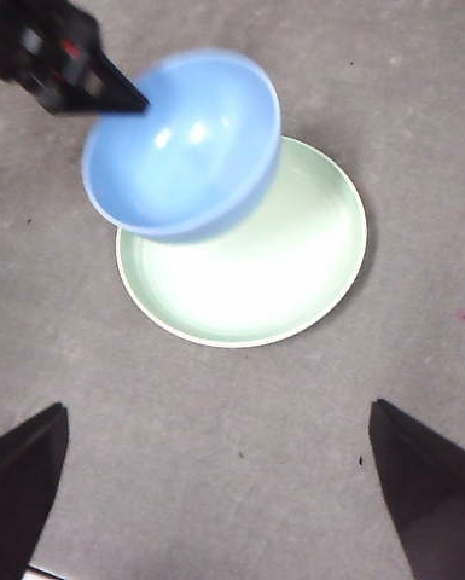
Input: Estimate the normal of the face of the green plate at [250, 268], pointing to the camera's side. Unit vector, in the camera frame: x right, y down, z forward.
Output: (-0.12, -0.45, -0.89)
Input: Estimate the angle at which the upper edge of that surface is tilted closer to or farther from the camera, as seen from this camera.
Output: Farther by 29 degrees
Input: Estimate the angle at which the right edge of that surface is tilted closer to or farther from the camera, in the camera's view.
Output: Closer by 6 degrees
